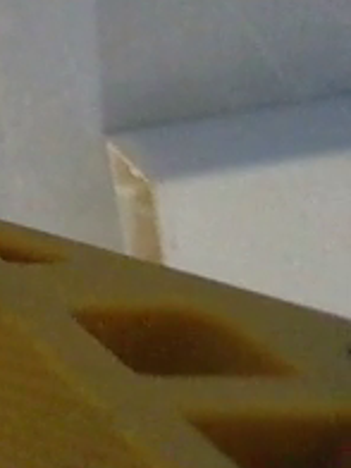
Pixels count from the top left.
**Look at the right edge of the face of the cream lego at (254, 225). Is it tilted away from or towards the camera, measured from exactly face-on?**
away from the camera

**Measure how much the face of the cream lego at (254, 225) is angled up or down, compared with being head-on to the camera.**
down by 27 deg

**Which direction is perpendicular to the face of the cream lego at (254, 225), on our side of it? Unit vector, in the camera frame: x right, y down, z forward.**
x=0.38, y=0.43, z=-0.82

